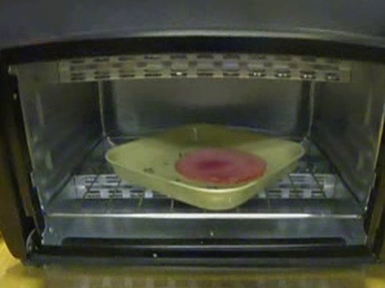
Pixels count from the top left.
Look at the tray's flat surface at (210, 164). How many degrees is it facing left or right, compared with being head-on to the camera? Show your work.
Normal (right, down, forward): x=-0.03, y=-0.91, z=-0.42
Result: 1° left

